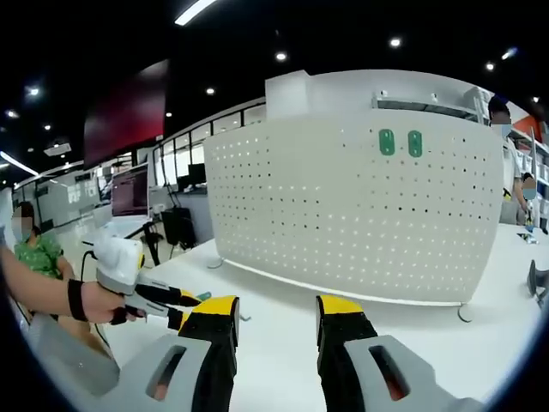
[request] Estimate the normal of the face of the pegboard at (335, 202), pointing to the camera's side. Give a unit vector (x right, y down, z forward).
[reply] x=-0.52, y=0.23, z=-0.82
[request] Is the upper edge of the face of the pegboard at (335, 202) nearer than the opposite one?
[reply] Yes.
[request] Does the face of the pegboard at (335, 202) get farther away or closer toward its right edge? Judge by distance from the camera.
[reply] Closer.
